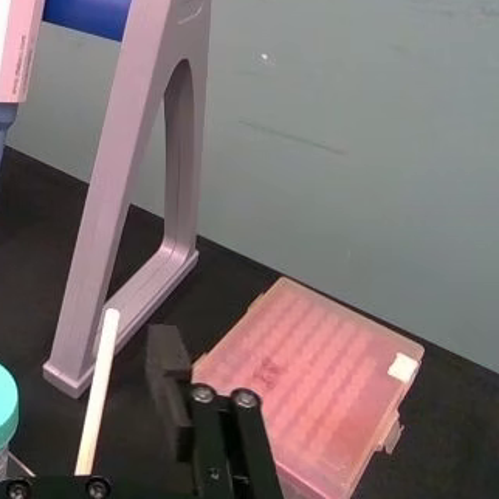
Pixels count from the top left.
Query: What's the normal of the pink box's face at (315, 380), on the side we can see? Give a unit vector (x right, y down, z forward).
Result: (0.22, -0.76, -0.60)
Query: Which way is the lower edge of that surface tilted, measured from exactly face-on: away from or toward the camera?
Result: toward the camera
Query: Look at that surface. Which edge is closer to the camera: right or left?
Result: the left edge
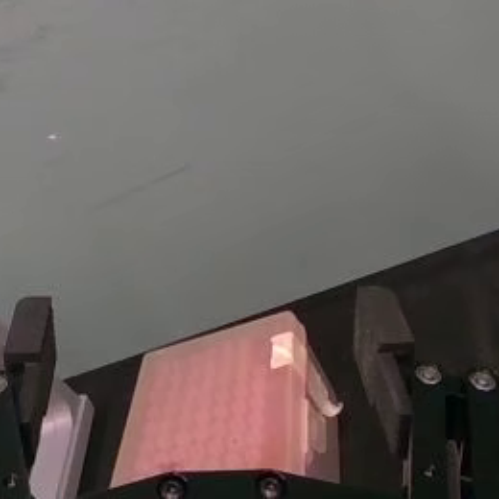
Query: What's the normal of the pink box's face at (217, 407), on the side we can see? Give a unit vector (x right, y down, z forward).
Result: (-0.42, -0.73, -0.54)
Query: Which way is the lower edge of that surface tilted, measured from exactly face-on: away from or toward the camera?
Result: toward the camera
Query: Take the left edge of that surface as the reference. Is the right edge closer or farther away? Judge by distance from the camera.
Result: closer
